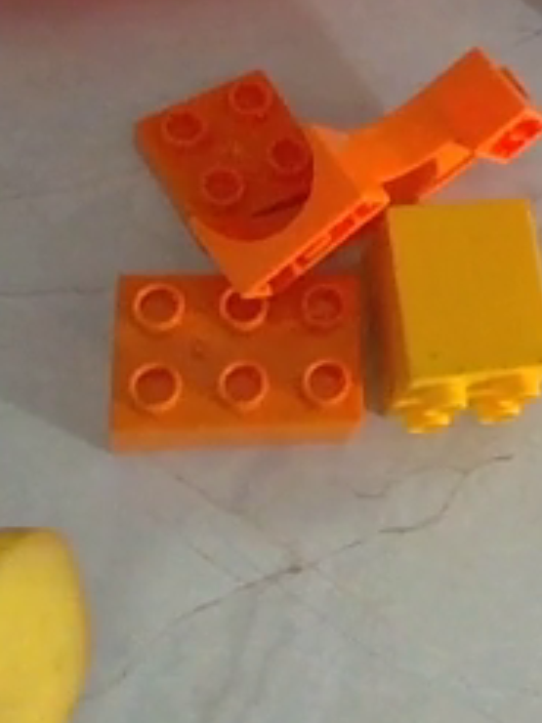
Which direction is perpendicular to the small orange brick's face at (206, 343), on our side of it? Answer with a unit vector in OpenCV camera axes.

(0.10, -0.27, -0.96)

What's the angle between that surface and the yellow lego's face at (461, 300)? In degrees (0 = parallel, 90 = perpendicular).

1°

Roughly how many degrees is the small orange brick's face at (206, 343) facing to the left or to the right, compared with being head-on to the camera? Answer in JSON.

{"direction": "right", "degrees": 3}

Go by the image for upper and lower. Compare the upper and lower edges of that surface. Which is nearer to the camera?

the lower edge

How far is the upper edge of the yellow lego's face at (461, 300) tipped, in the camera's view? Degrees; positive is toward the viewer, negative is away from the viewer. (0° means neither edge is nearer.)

-19

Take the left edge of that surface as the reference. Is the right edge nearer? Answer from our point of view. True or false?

false

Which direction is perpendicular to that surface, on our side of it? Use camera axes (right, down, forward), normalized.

(0.08, -0.26, -0.96)

